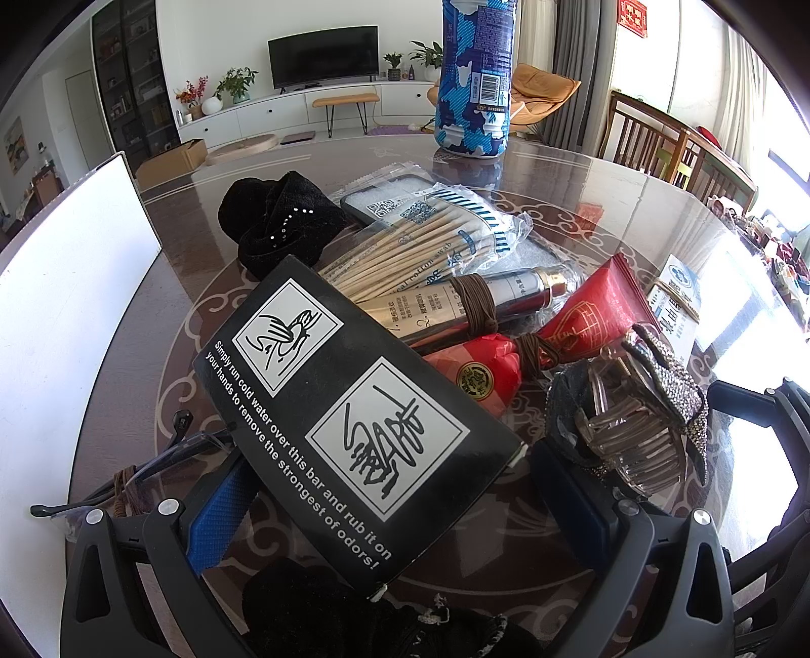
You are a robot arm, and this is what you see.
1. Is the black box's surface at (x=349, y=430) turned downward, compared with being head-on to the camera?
No.
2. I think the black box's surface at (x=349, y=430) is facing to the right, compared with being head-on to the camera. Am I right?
No.
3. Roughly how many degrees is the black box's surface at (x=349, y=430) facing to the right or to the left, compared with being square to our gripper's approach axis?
Left by 16°.
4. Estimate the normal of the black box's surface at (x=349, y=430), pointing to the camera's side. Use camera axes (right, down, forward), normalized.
[-0.18, -0.43, -0.88]
